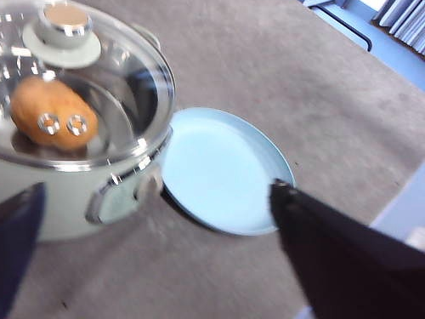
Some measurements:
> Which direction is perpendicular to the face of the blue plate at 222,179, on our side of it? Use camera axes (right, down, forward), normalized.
(0.37, -0.60, -0.71)
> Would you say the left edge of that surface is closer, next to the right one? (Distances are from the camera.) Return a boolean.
True
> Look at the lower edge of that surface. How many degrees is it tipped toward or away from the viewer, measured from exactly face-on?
38 degrees toward.
